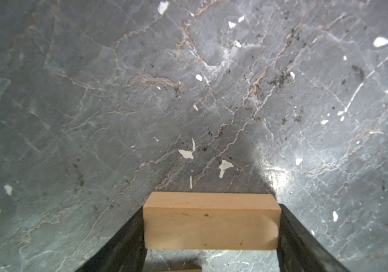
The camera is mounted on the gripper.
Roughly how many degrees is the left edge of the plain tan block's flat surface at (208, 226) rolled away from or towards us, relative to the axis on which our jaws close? 0°
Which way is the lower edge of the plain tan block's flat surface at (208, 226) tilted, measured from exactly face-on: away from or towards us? Away from us
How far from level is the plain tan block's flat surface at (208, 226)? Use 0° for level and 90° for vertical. 1°
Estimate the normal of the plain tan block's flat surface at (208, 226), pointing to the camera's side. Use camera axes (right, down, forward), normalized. (-0.11, 0.19, -0.98)
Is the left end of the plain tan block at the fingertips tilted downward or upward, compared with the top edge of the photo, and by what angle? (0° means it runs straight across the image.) Upward by 2°
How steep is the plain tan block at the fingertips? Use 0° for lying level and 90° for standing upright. 1°
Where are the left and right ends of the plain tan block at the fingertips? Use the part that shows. (140, 221) and (283, 225)
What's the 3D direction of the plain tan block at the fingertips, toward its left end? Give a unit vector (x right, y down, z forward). (-0.99, -0.04, 0.10)
